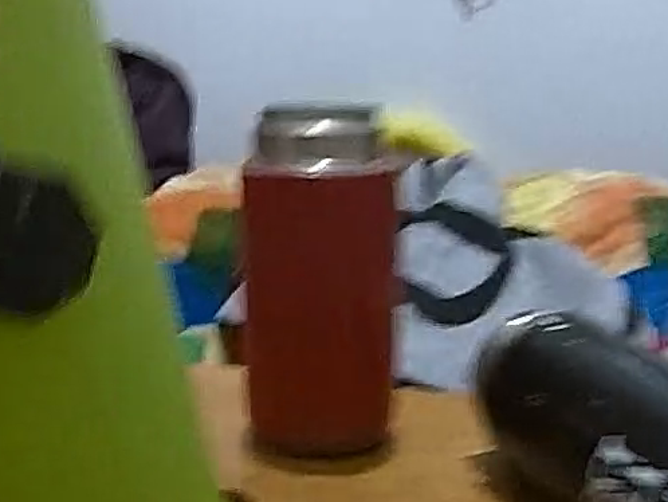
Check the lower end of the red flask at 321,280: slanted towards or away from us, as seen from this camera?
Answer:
Away.
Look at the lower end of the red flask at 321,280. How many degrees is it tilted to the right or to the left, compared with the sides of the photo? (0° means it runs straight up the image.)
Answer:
Right by 2 degrees.
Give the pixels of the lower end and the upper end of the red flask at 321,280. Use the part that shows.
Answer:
323,455 and 314,106
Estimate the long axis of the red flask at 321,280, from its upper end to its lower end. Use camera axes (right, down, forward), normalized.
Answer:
(0.02, 0.98, 0.20)
